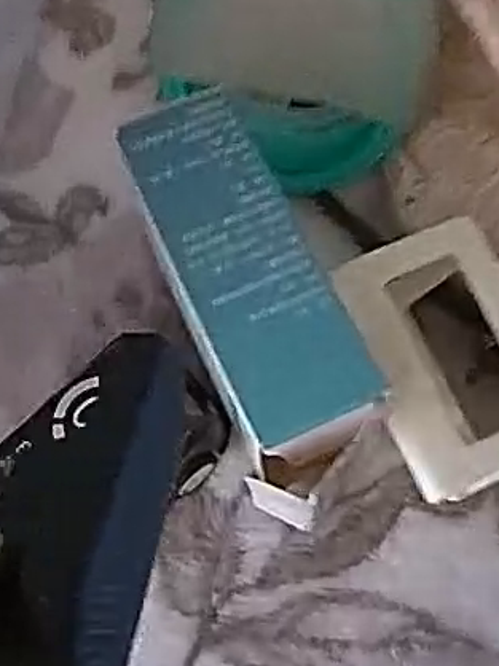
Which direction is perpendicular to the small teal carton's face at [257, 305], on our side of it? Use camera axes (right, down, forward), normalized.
x=0.01, y=-0.39, z=-0.92
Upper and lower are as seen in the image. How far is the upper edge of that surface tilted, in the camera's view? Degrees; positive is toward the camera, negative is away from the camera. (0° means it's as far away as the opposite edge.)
-25
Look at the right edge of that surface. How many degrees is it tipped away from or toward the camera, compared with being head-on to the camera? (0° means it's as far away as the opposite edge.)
1 degree away.
